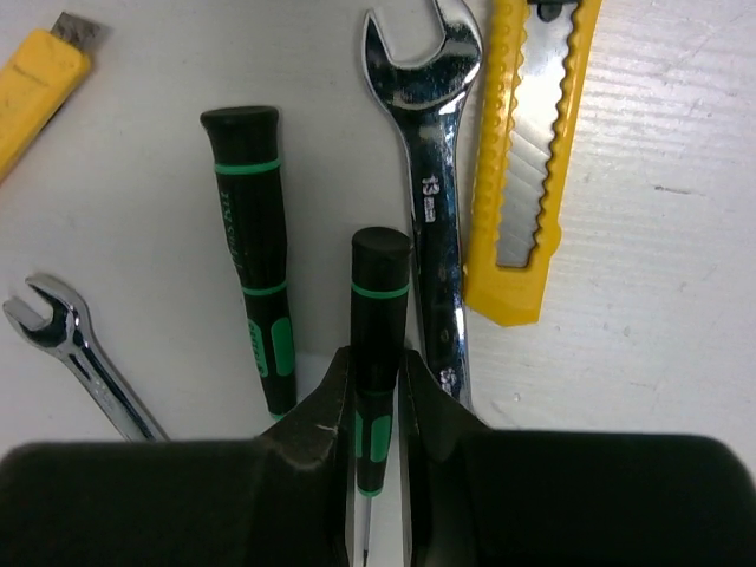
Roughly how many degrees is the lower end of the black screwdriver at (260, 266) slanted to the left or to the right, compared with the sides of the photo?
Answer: 8 degrees to the right
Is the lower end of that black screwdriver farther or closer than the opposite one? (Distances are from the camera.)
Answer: farther
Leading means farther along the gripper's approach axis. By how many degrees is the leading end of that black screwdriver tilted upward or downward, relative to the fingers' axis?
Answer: 68 degrees upward
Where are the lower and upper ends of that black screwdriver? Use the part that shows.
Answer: (283, 417) and (237, 107)
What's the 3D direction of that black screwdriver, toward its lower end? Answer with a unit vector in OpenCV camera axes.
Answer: (0.03, 0.90, 0.44)
